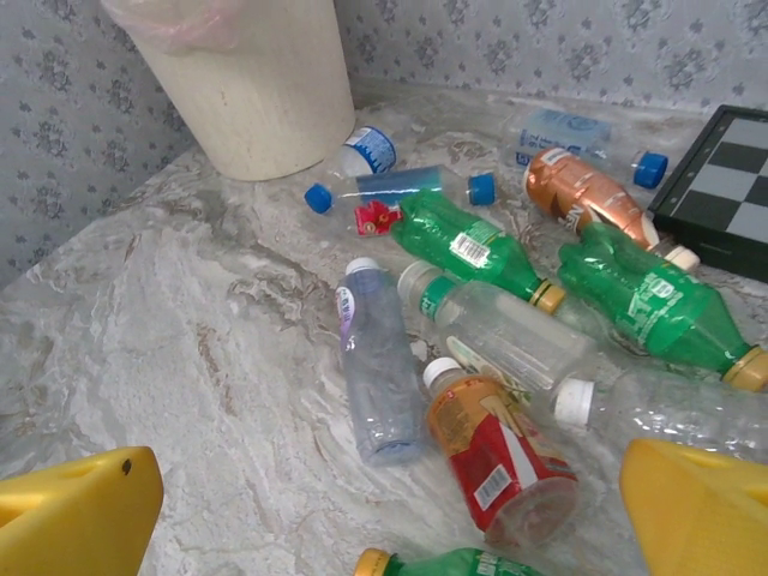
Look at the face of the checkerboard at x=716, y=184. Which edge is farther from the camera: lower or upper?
Upper.
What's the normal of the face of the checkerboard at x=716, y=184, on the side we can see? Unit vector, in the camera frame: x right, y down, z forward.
[-0.21, -0.65, -0.73]
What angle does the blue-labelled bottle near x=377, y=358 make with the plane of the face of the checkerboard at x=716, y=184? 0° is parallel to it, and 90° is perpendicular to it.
1°.
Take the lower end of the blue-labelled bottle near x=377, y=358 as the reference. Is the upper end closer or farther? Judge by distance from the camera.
Farther.
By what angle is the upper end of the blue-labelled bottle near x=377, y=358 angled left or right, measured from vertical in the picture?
Left by 9°.
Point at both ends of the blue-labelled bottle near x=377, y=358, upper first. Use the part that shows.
x=361, y=258 and x=395, y=464
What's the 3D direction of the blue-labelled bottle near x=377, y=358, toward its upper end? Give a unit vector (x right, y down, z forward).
[-0.14, -0.72, 0.68]
